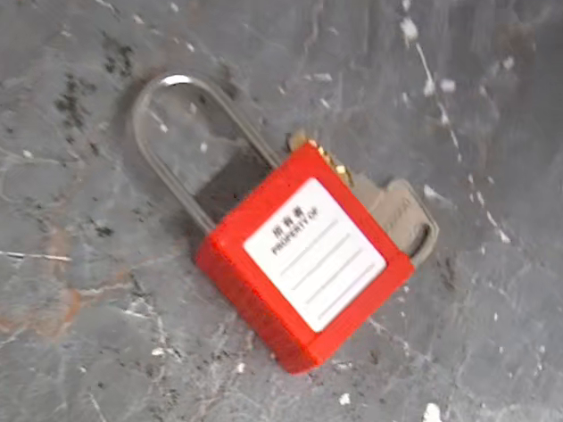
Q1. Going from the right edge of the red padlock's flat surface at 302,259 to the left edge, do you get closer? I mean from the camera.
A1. Yes

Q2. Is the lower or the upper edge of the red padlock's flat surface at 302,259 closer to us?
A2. Lower

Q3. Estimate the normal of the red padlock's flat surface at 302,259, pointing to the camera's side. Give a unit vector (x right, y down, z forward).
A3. x=0.33, y=-0.34, z=-0.88

